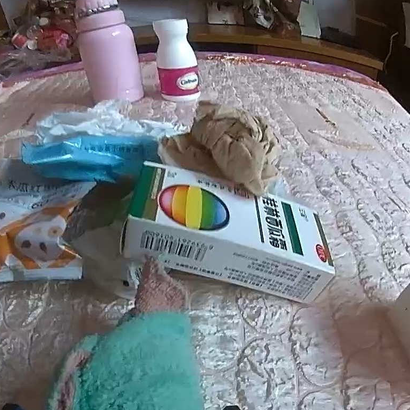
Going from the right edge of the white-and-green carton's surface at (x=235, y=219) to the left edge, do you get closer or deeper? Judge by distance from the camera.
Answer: closer
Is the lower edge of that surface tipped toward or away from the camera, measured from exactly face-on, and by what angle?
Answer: toward by 51°
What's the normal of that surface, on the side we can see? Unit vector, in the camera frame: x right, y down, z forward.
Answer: [0.27, -0.76, -0.59]
